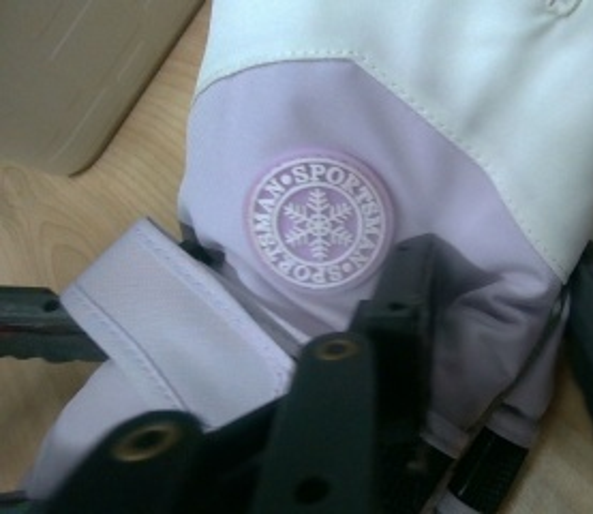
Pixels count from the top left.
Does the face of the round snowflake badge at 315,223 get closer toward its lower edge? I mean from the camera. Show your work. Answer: Normal (right, down, forward): x=-0.37, y=0.26, z=-0.89
Result: nope
